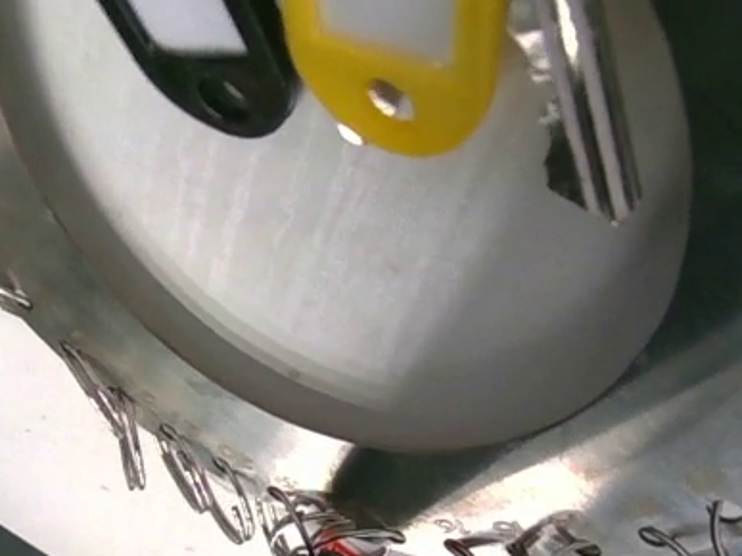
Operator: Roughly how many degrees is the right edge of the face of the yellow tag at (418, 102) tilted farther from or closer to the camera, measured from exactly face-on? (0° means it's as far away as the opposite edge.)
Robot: 24 degrees closer
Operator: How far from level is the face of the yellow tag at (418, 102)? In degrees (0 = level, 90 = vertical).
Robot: 8 degrees
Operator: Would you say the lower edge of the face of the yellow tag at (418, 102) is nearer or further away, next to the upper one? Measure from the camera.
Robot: further away
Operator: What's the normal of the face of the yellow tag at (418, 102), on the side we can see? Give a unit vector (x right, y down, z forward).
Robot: [-0.38, 0.67, -0.64]
